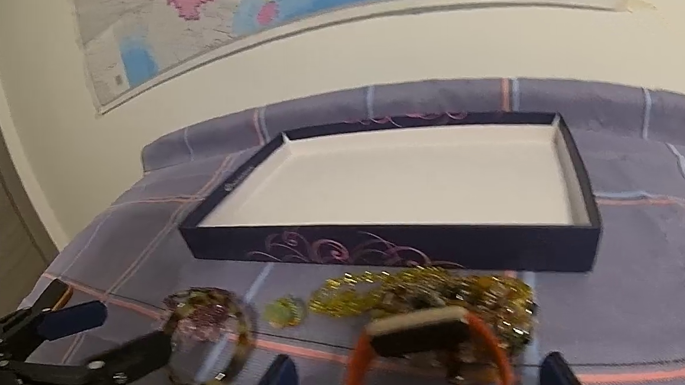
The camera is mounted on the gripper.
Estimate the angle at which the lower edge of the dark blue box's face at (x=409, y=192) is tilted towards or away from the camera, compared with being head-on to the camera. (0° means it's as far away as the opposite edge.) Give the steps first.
Normal (right, down, forward): x=-0.26, y=-0.83, z=-0.49
Result: 58 deg towards

